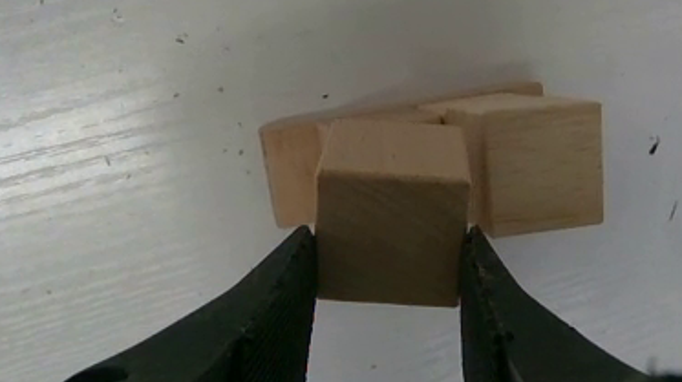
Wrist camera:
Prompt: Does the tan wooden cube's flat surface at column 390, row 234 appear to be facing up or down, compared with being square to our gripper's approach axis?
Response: up

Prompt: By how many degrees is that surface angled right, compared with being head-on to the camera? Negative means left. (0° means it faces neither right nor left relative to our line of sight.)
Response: -3

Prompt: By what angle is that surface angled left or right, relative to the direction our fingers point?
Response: 0 degrees

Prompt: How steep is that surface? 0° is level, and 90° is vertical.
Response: 21 degrees

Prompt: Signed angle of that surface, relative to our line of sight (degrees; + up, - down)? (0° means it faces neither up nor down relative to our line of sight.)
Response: -28

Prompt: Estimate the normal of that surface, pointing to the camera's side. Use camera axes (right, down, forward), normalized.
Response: (-0.11, 0.41, -0.91)

